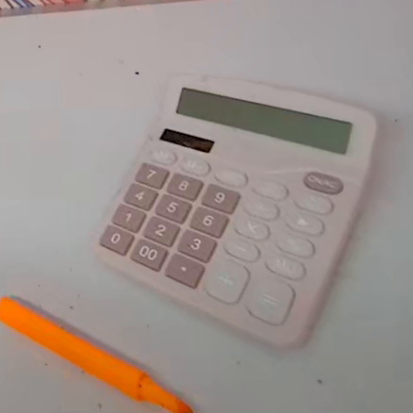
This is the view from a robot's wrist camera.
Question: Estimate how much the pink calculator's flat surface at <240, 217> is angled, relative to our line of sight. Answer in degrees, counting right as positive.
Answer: -13

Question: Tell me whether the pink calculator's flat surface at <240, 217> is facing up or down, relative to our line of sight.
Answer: Up.

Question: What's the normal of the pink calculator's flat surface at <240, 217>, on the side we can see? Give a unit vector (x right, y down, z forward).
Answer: (-0.22, -0.54, -0.81)

